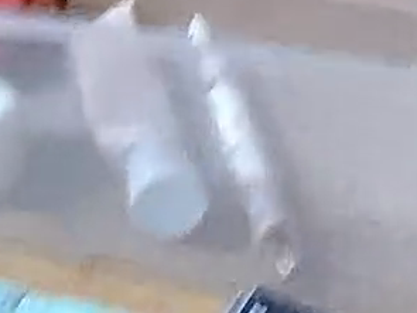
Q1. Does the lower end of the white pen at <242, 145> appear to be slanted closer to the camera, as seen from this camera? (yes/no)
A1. No.

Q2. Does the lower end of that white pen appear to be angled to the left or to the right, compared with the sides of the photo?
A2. Right.

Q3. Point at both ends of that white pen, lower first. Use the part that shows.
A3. <286, 275> and <192, 17>

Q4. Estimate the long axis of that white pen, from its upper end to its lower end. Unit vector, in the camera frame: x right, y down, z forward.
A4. x=0.31, y=0.79, z=0.52

